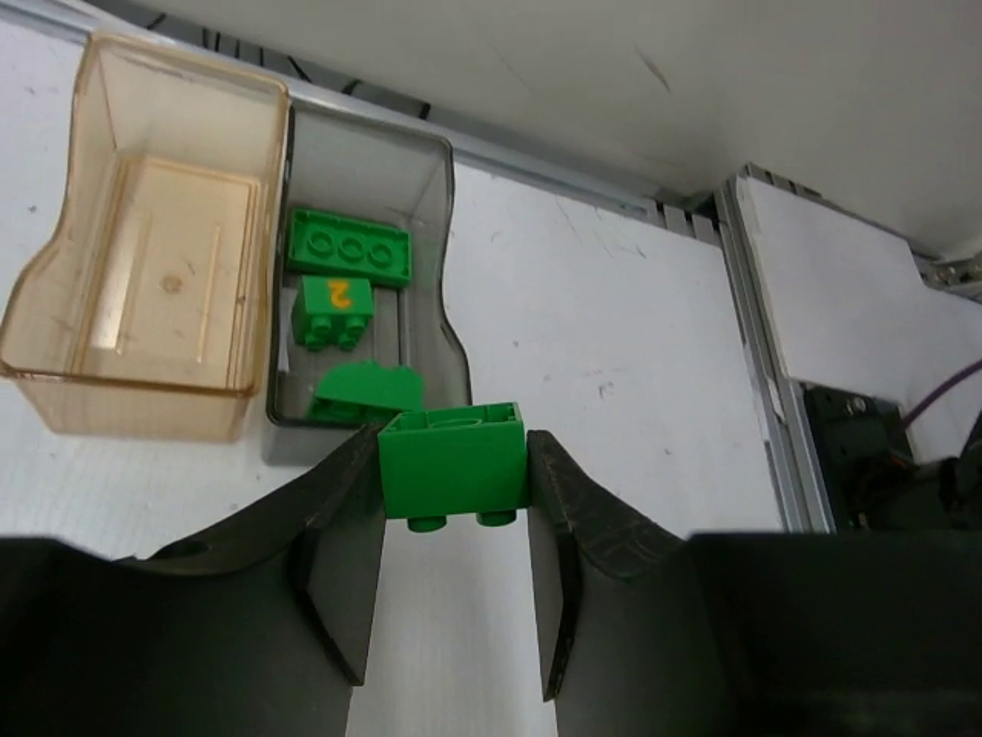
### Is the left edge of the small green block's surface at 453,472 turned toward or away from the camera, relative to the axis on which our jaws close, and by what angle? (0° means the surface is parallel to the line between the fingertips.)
away by 1 degree

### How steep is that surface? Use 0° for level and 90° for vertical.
41 degrees

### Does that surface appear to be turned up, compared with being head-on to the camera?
no

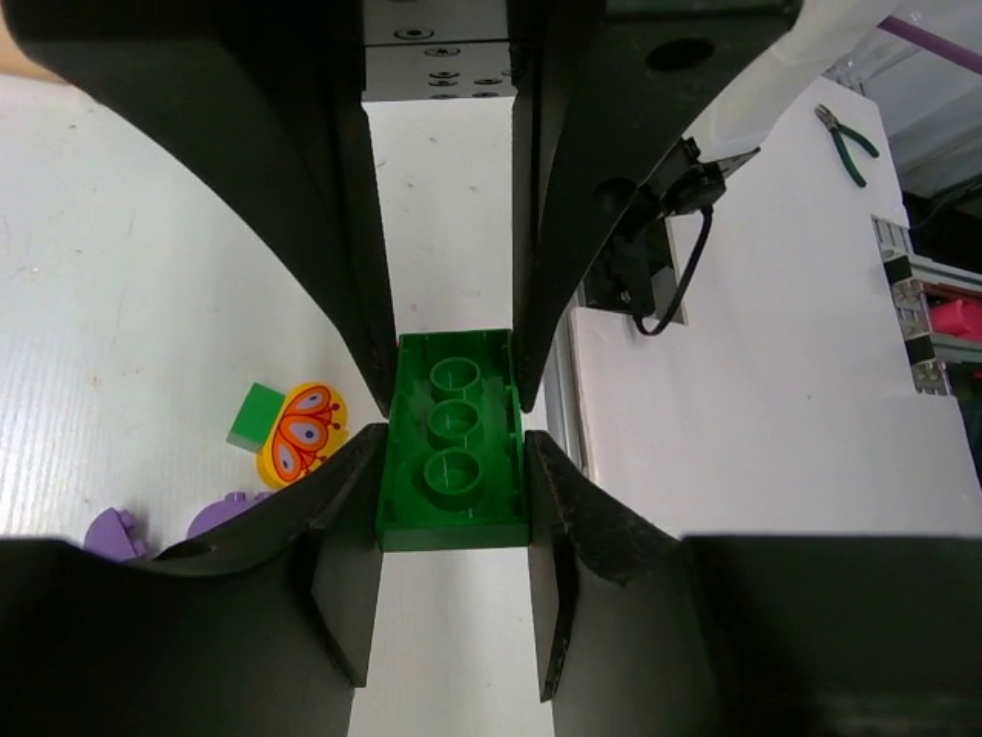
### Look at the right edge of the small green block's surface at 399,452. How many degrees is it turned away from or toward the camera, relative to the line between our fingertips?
toward by 2 degrees

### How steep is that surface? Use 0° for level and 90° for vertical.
40 degrees

